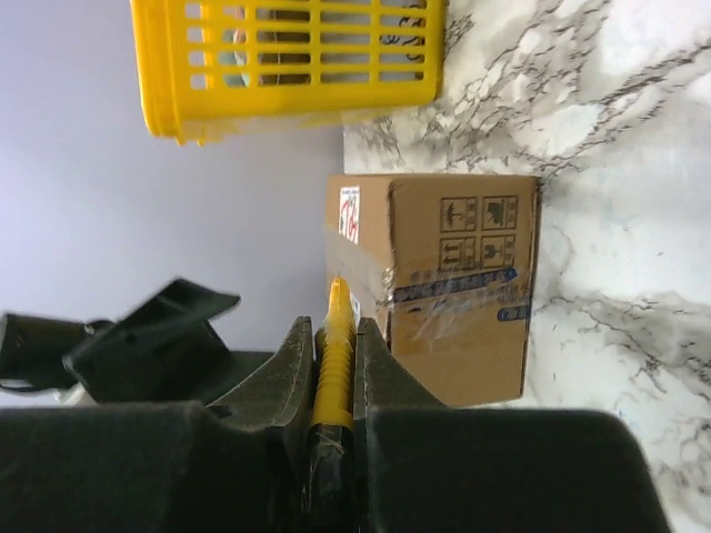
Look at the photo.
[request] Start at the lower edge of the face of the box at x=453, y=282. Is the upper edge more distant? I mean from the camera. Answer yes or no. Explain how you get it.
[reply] Normal (right, down, forward): (0.24, 0.23, -0.94)
Result: no
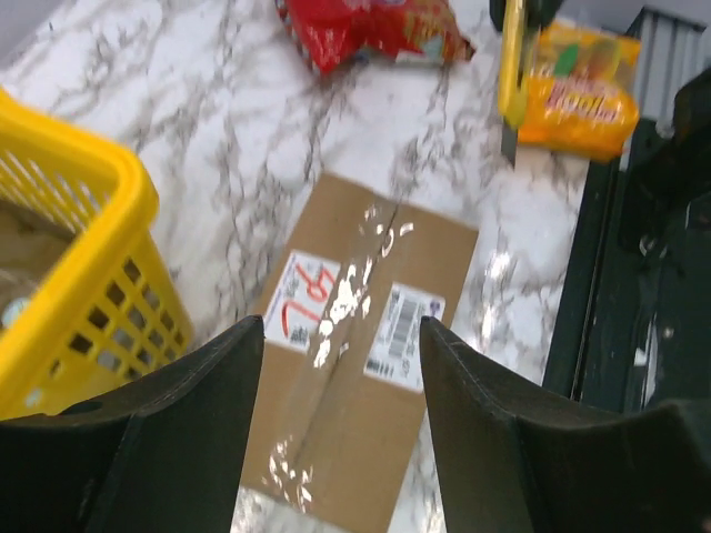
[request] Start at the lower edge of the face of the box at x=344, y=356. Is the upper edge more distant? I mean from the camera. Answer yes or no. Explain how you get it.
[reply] Normal (right, down, forward): (0.07, -0.39, -0.92)
Result: yes
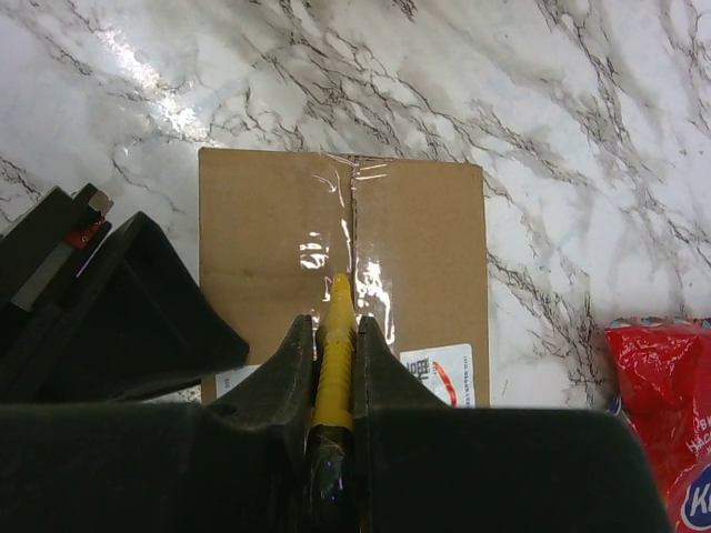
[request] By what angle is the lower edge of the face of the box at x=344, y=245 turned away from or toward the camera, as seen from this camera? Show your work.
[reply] Normal (right, down, forward): (0.24, 0.00, -0.97)
Result: 3 deg toward
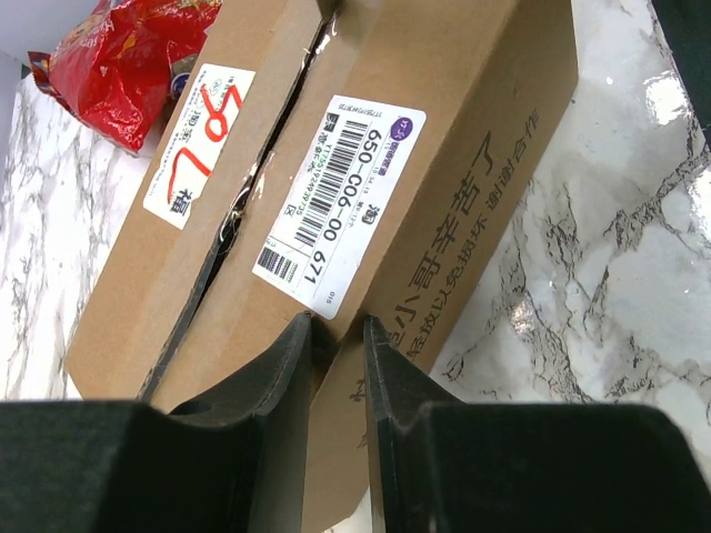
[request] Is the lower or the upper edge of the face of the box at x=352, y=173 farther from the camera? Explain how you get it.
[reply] Normal (right, down, forward): (-0.51, -0.19, -0.84)
Result: upper
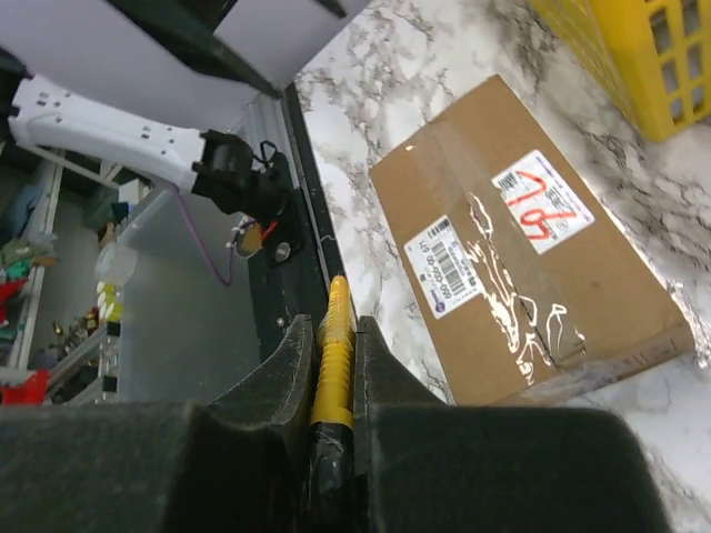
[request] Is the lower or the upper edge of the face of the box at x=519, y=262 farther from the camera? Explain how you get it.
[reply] Normal (right, down, forward): (-0.61, -0.31, -0.72)
Result: upper
